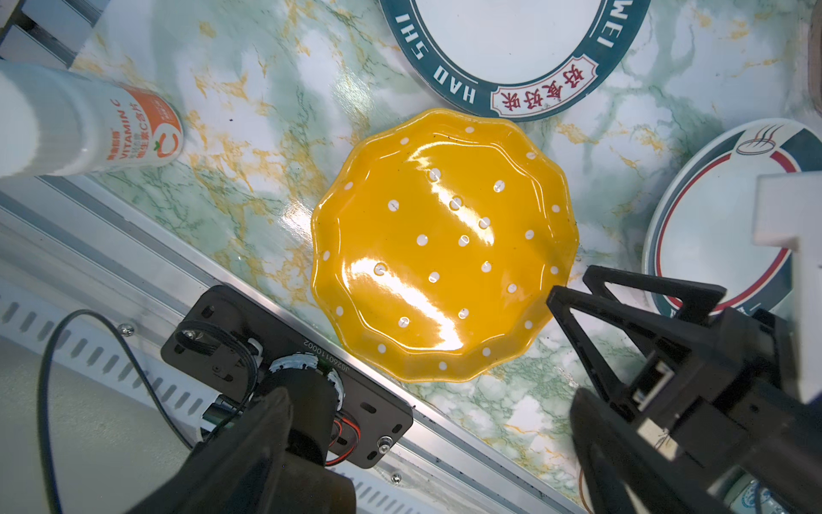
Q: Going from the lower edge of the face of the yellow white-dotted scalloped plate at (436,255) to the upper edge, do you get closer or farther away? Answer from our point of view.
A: Closer.
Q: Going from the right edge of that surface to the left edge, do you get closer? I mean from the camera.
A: Yes.
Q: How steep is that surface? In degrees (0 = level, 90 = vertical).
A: 1°.
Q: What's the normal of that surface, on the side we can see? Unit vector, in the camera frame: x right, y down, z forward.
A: [0.07, 0.32, -0.95]
